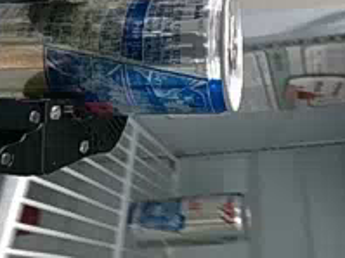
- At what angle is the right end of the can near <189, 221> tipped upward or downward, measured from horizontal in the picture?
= 6° up
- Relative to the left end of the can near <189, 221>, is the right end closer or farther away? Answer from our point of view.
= Closer
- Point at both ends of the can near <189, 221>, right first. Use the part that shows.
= <249, 215> and <127, 227>
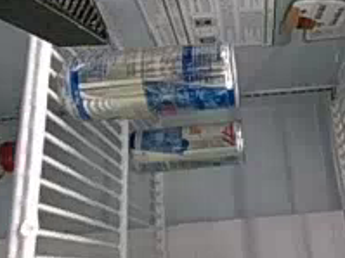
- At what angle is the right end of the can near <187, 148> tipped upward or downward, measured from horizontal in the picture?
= 6° up
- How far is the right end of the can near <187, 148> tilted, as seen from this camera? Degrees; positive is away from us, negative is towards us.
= -8
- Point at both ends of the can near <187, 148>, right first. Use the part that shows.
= <242, 142> and <131, 154>
